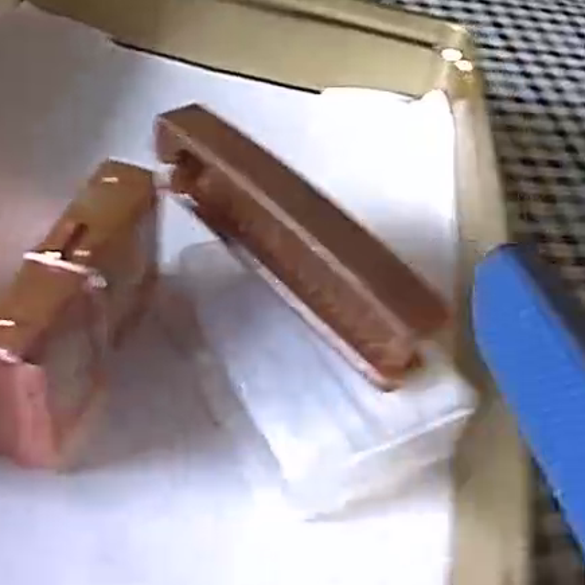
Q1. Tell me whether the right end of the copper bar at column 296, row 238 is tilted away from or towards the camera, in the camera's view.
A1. towards

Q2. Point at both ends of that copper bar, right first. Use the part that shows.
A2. column 435, row 356 and column 157, row 118

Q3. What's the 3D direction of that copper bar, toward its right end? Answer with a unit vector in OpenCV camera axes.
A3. x=0.66, y=0.61, z=-0.43

